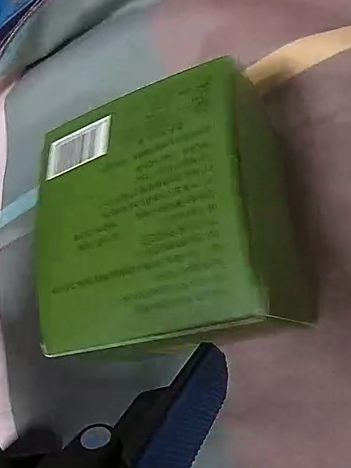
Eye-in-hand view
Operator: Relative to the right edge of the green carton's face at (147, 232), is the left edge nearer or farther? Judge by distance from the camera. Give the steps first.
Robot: Normal (right, down, forward): (-0.53, -0.21, -0.82)
Result: farther
